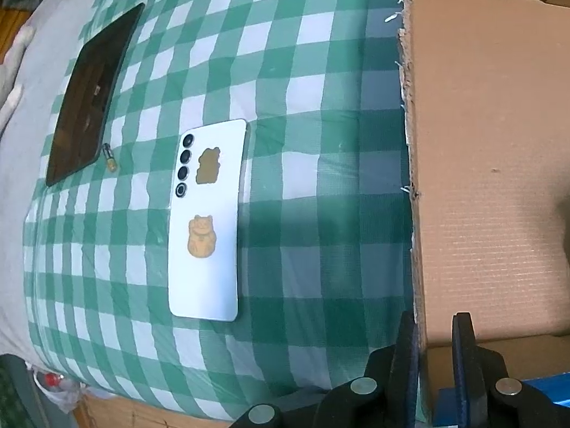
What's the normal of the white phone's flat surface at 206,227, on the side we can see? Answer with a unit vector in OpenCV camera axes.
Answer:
x=-0.38, y=-0.16, z=-0.91
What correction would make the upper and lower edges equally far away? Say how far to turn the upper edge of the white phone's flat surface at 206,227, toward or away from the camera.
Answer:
Turn it 8 degrees toward the camera
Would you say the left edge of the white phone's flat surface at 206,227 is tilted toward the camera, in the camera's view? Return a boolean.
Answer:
False
